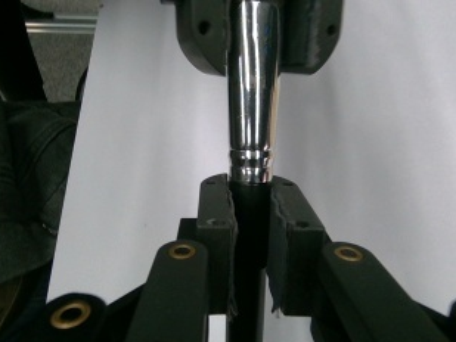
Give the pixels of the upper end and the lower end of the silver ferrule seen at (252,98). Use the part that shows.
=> (257,1) and (249,183)
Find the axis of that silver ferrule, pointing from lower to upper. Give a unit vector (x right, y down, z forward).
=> (0.02, -0.94, -0.33)
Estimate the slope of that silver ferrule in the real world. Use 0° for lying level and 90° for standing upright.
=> 44°
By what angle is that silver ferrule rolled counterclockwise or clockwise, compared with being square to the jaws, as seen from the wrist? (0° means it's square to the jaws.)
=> 0°
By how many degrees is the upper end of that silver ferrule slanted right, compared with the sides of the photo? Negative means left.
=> 2
